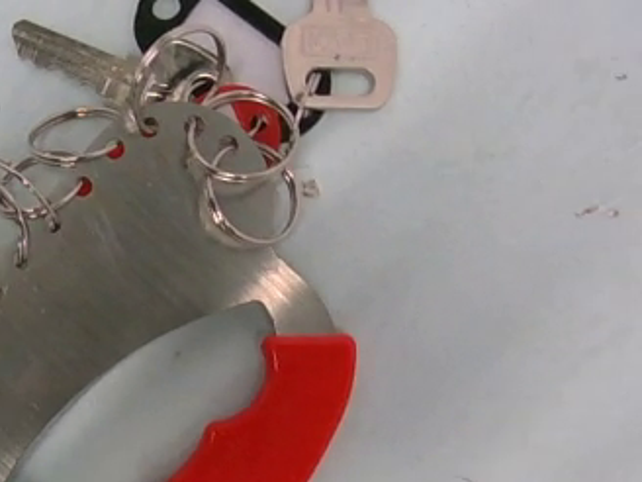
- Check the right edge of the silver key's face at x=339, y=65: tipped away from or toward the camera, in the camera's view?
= away from the camera
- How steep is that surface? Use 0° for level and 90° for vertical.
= 0°
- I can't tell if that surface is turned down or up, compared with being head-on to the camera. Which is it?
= up
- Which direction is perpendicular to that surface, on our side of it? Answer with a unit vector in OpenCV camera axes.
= x=0.18, y=-0.20, z=-0.96
